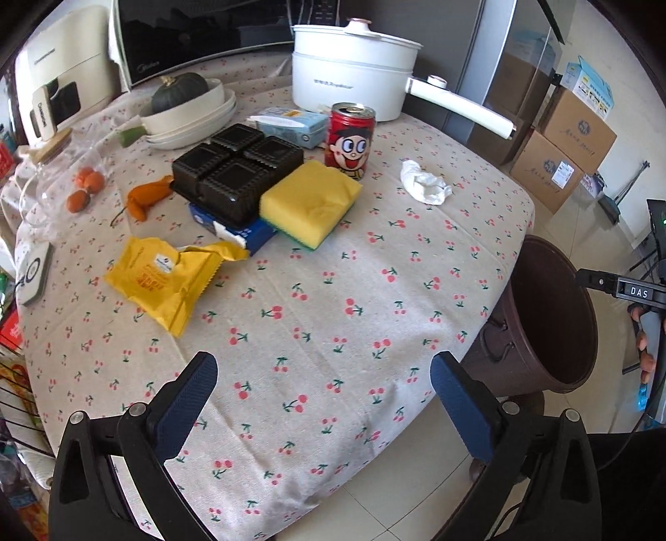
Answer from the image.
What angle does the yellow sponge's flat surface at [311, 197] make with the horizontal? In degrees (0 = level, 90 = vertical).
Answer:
13°
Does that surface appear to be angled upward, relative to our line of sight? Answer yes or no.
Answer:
yes
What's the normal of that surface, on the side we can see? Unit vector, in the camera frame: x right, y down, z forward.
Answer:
x=0.33, y=-0.49, z=-0.81
